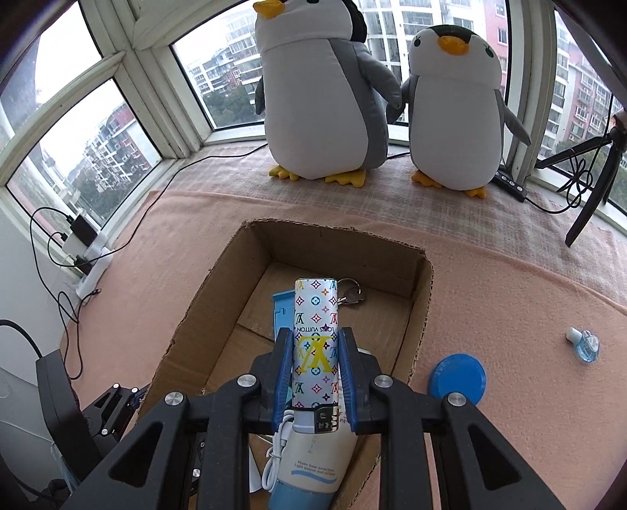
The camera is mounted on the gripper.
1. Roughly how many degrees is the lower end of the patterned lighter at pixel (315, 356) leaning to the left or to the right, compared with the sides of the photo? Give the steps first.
Ends: lower (315, 433); upper (315, 278)
Result: 0 degrees
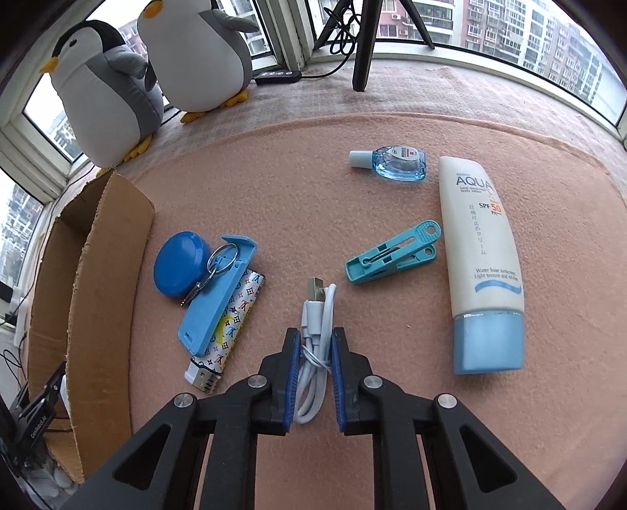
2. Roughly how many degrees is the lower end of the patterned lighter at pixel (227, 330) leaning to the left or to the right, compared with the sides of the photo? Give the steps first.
Ends: lower (199, 389); upper (257, 272)
Result: 26 degrees left
